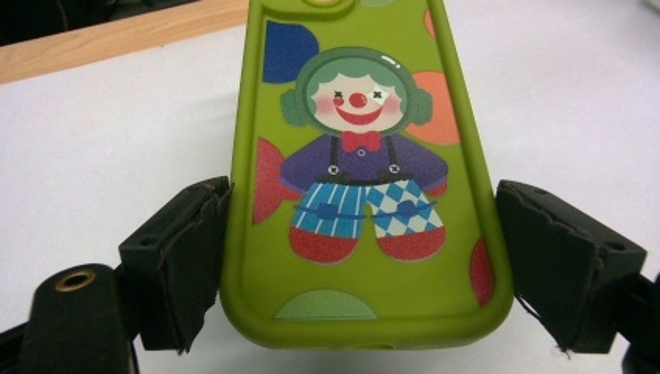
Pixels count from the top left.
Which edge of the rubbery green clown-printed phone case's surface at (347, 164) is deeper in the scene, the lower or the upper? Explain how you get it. Normal (right, down, forward): x=0.02, y=-0.41, z=-0.91
Result: Upper
